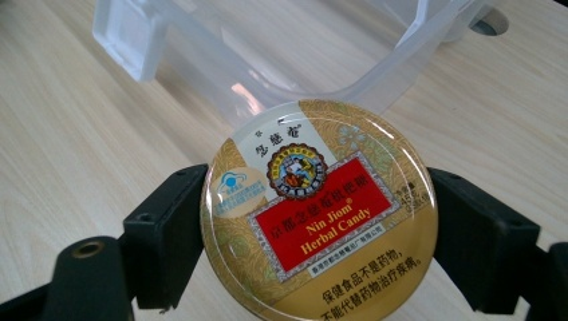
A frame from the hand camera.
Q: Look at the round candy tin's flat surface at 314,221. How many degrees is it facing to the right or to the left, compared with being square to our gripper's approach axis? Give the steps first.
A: Normal (right, down, forward): [-0.04, -0.33, -0.94]
Fingers: [-0.01, -0.31, 0.95]
Result: Left by 4°
